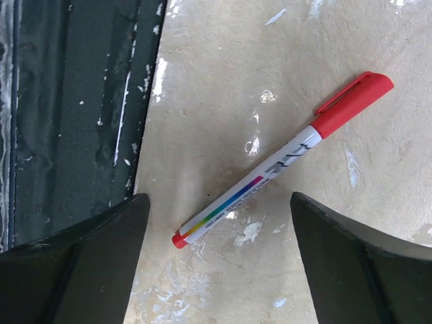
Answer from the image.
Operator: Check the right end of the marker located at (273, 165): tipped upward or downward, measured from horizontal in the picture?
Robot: Upward.
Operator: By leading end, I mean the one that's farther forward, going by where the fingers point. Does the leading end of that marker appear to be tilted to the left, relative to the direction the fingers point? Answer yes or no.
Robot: No.
